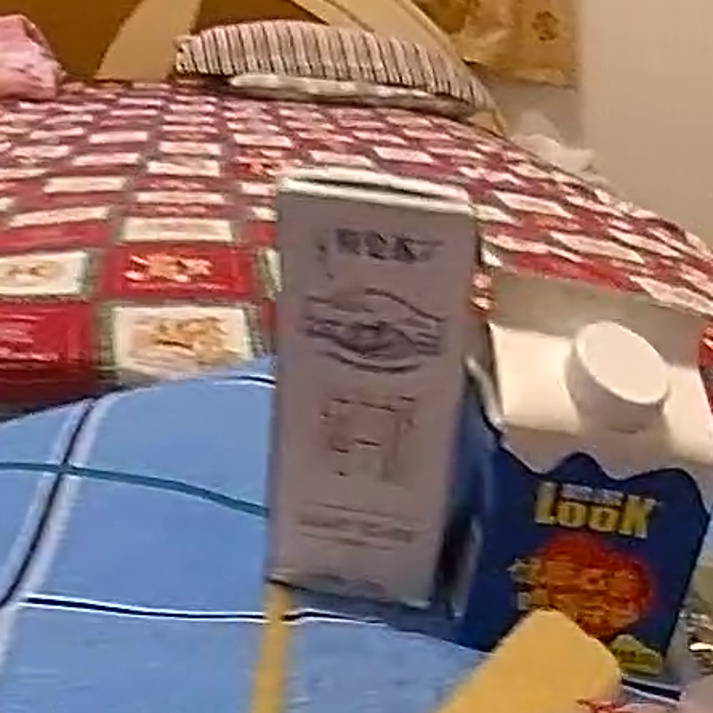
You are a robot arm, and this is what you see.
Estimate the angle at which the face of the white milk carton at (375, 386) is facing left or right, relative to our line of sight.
Left by 1°
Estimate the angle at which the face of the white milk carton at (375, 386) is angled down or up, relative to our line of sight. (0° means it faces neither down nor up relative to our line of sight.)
Down by 20°
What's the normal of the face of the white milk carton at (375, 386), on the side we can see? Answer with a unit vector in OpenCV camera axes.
x=-0.03, y=0.31, z=-0.95
